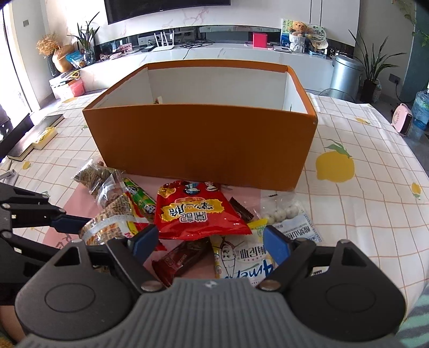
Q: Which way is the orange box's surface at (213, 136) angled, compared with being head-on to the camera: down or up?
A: down
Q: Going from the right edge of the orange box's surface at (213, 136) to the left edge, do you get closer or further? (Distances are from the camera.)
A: further
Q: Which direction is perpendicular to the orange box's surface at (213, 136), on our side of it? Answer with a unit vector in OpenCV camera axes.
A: [-0.18, 0.71, -0.68]
